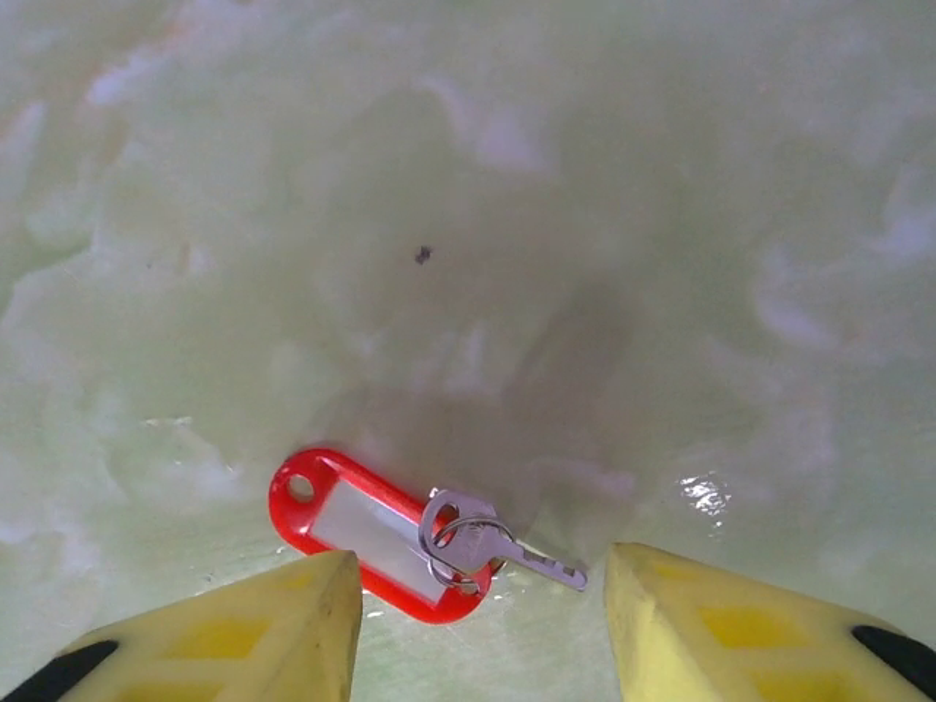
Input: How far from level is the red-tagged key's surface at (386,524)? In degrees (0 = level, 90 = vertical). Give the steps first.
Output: Normal (right, down, forward): x=-0.07, y=0.14, z=-0.99
Up: x=-0.08, y=0.13, z=-0.99
Result: 1°.
